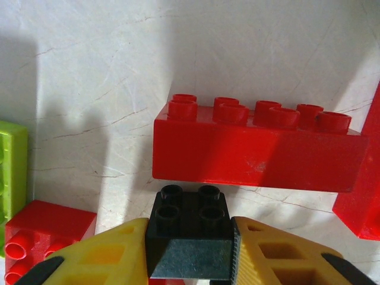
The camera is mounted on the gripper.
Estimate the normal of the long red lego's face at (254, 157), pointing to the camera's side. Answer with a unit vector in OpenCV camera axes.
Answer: [-0.02, 0.32, -0.95]
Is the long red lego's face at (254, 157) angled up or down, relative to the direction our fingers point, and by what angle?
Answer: Up by 7 degrees.
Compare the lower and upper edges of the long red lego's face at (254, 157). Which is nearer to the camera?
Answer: The upper edge.
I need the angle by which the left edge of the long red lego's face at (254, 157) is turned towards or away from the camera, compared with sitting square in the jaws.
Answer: Away from the camera by 1 degree.
